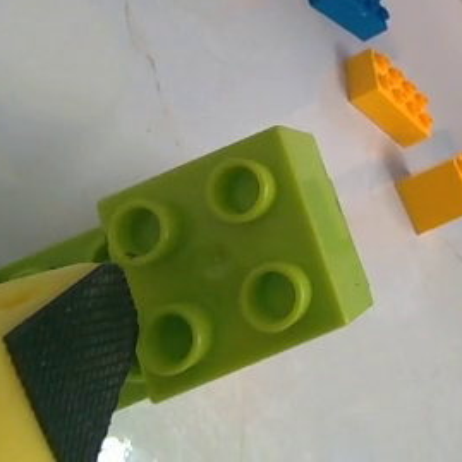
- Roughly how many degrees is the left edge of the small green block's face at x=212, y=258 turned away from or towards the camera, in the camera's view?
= Away by 25 degrees
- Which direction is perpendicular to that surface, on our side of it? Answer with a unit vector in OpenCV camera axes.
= x=-0.41, y=-0.02, z=-0.91
